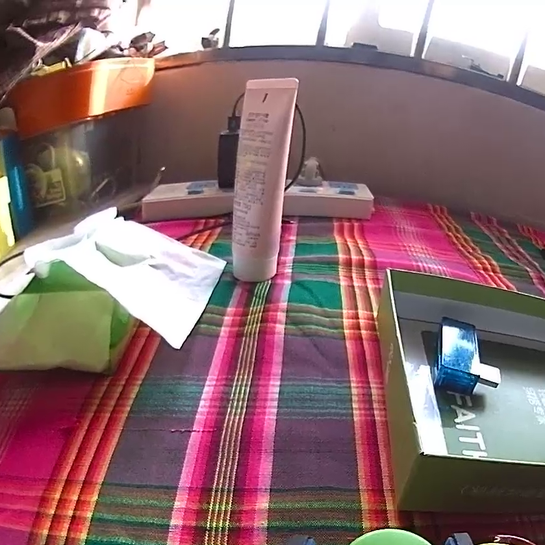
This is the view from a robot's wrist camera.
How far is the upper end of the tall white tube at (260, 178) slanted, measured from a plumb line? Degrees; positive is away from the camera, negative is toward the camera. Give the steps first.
Ends: upper (273, 77); lower (254, 281)
Axis, lower to upper (right, down, forward): (0.03, -0.93, -0.38)
Up: (0.01, -0.90, -0.44)
Result: 4
